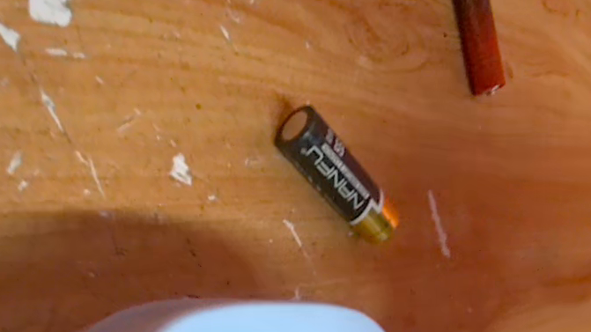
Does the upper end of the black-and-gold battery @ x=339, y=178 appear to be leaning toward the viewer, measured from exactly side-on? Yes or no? Yes.
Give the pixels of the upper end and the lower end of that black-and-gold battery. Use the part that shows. x=287, y=117 and x=389, y=237
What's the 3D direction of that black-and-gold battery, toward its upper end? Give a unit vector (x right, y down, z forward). (-0.61, -0.62, -0.49)
